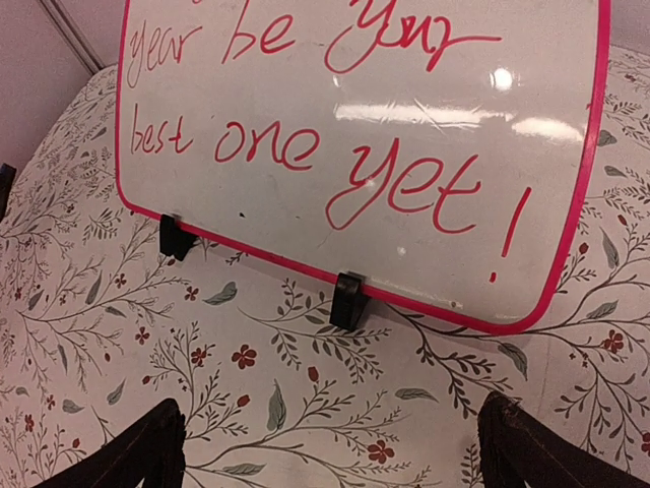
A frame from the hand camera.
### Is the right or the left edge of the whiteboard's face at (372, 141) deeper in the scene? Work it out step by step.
Normal (right, down, forward): [-0.45, 0.27, -0.85]
Result: The left edge.

